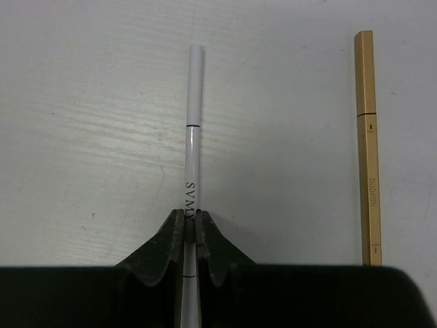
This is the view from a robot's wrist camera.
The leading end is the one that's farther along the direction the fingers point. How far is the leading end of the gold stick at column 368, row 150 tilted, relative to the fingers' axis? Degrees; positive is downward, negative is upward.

-42

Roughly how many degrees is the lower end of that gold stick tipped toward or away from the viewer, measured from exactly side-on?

Toward by 3 degrees

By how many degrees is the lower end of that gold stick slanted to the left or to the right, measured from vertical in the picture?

Right by 2 degrees

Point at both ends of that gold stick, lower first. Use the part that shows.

column 371, row 265 and column 364, row 30

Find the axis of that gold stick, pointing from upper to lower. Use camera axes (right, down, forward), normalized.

x=0.04, y=1.00, z=-0.02

